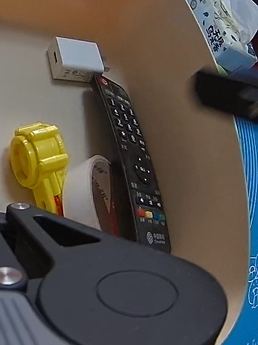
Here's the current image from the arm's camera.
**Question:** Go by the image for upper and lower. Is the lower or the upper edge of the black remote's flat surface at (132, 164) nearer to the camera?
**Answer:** lower

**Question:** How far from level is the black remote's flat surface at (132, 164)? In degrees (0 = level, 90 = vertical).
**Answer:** 16°

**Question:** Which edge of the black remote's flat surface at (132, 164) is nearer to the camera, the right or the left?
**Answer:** left

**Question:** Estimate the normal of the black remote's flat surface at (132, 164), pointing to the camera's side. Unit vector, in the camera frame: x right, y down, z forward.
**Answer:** [0.71, -0.47, -0.53]

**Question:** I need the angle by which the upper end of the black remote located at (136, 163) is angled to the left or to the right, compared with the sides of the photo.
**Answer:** 15° left

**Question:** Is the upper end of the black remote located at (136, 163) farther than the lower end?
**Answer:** yes

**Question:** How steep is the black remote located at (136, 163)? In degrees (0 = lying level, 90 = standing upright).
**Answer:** 11°

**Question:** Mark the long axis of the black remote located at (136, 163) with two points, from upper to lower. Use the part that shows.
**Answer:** (105, 71) and (155, 257)

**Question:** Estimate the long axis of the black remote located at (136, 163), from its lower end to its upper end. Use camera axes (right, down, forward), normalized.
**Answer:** [-0.26, -0.87, 0.42]

